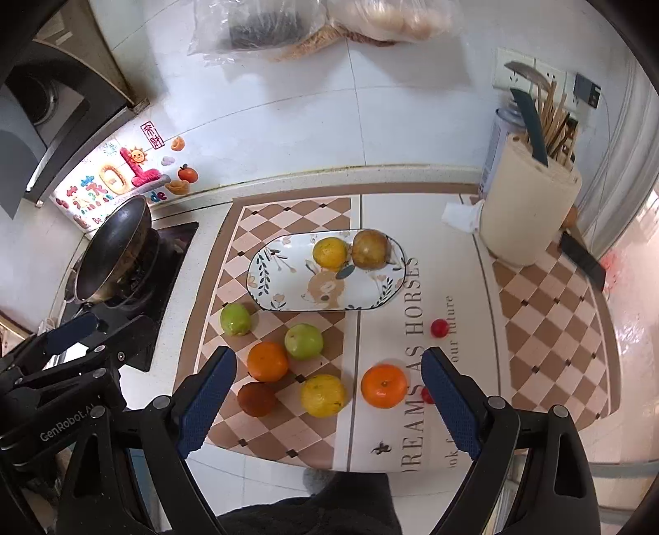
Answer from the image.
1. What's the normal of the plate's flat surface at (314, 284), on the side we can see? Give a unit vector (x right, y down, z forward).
x=-0.17, y=-0.54, z=-0.82
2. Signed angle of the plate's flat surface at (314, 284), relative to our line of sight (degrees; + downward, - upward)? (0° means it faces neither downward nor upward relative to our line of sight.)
-30
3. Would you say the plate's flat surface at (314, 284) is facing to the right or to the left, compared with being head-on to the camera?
to the left
